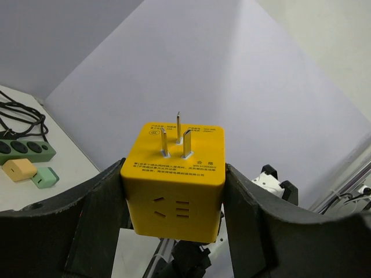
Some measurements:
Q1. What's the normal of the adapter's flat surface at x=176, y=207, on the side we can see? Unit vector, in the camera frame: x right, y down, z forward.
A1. [-0.12, 0.59, -0.80]

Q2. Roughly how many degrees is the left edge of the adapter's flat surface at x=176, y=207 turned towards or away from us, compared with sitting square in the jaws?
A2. Away by 6°

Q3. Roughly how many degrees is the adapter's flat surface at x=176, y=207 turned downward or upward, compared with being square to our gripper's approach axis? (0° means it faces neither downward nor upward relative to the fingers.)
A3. Up by 13°

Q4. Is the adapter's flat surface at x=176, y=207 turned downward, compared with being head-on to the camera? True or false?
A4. True

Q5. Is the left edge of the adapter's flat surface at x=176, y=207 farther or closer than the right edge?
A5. Farther

